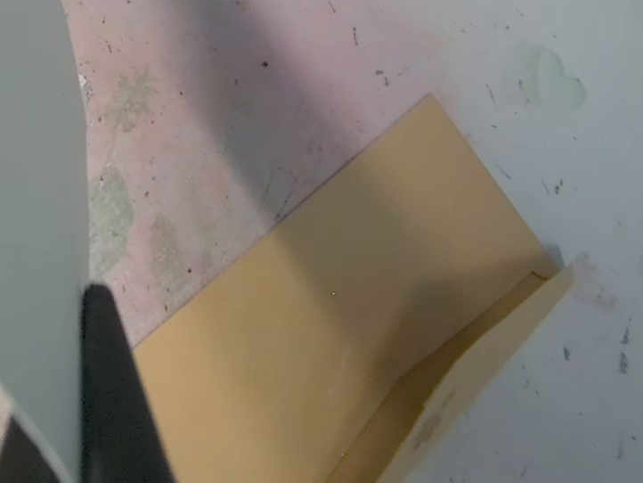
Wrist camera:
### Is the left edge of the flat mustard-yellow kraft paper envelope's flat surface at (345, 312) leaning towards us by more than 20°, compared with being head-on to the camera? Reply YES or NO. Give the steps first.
Normal (right, down, forward): (0.51, -0.01, -0.86)
Result: YES

